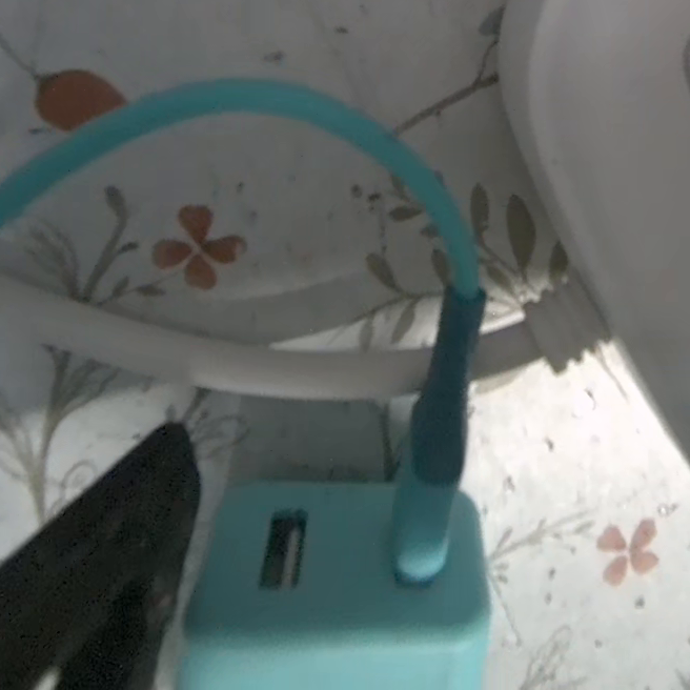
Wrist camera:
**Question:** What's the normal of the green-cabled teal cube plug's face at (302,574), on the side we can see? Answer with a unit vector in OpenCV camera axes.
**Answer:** x=0.05, y=-0.70, z=-0.71

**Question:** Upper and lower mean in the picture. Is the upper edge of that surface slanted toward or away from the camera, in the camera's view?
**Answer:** away

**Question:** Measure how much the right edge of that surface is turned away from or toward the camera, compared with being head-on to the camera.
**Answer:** away by 1 deg

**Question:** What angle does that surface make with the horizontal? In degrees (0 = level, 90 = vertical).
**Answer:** 72 deg

